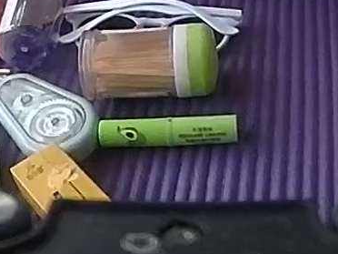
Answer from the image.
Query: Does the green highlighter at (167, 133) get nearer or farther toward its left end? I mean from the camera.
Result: Farther
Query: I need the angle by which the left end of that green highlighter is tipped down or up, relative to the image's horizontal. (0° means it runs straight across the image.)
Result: 3 degrees down
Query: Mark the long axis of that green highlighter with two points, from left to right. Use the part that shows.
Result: (96, 135) and (238, 129)
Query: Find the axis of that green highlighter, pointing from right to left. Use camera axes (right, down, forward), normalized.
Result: [-0.99, 0.05, 0.14]
